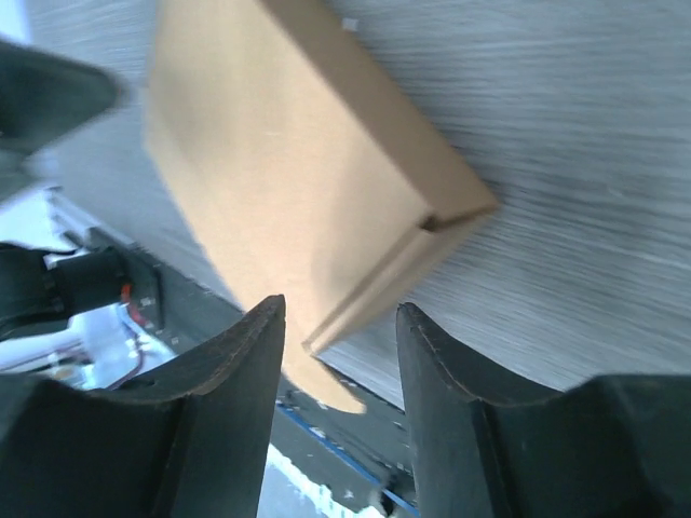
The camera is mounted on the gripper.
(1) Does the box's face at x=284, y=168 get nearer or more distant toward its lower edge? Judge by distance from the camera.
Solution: more distant
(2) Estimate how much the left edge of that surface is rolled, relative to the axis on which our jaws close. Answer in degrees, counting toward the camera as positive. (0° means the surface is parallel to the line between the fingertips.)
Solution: -44
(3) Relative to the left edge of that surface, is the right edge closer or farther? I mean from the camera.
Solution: closer
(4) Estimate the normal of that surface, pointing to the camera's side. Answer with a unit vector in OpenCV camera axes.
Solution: (-0.70, 0.25, -0.67)
